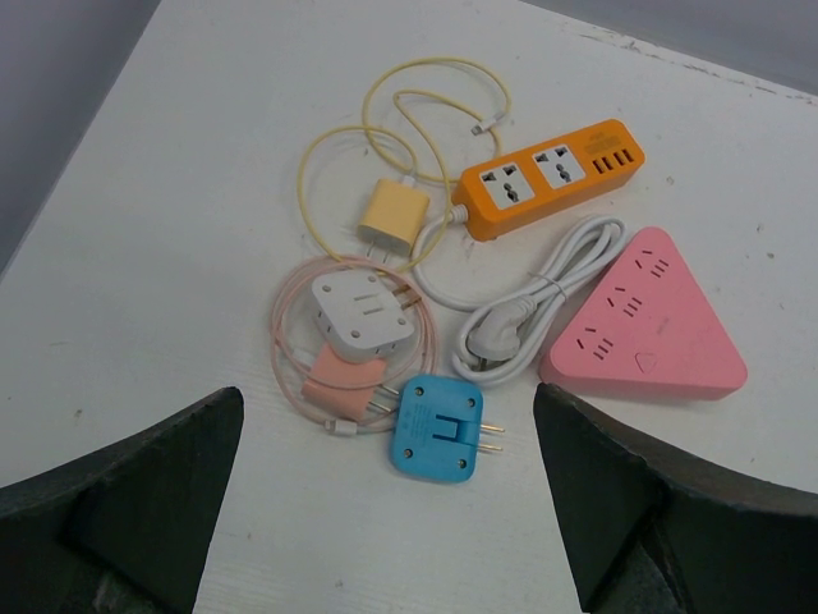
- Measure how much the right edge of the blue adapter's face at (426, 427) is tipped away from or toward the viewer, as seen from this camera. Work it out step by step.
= Normal (right, down, forward): [0.21, -0.28, -0.94]
Result: Away from the viewer by 14 deg.
